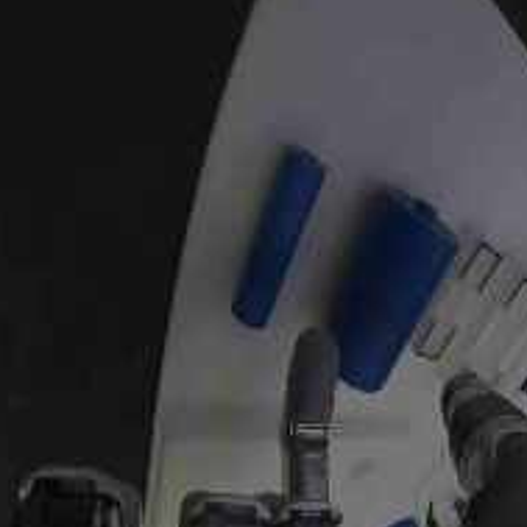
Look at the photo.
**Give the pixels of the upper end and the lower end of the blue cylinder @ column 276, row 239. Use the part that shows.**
column 309, row 153 and column 246, row 326

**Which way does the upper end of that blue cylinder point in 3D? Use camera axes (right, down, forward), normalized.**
[0.36, -0.85, -0.39]

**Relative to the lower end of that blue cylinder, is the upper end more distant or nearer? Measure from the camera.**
nearer

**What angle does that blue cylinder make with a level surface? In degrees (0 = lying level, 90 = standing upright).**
1°

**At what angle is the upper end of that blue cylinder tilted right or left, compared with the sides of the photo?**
right by 20°

